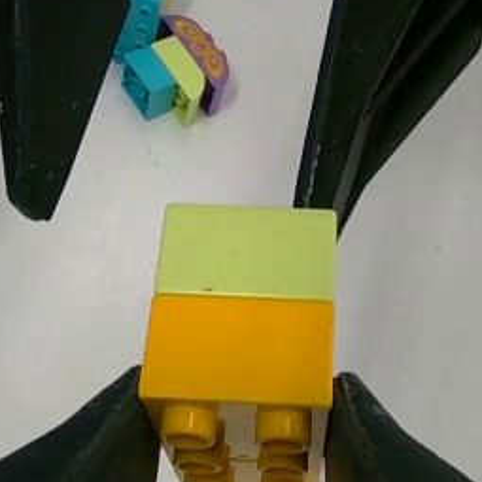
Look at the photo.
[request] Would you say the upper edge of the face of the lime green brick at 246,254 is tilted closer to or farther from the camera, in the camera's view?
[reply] farther from the camera
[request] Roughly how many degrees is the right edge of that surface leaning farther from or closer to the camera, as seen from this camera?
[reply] 3° closer to the camera
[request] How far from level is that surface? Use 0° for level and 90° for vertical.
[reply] 17°
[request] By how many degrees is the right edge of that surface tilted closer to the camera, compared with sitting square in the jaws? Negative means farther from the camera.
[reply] 1
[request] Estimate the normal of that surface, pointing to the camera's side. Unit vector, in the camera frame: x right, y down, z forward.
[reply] x=-0.05, y=-0.55, z=-0.83
